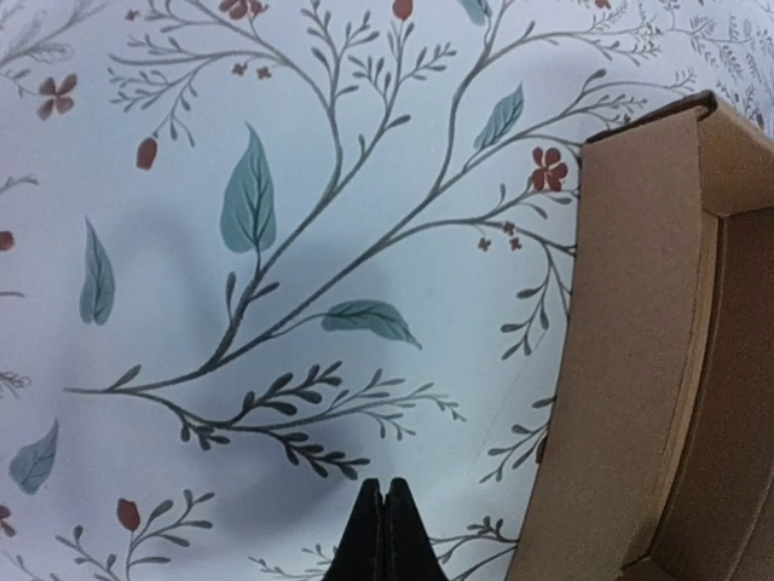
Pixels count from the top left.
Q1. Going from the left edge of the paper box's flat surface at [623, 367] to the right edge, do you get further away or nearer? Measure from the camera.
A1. nearer

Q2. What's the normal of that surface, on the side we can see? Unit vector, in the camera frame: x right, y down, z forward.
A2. [-0.97, -0.11, -0.19]

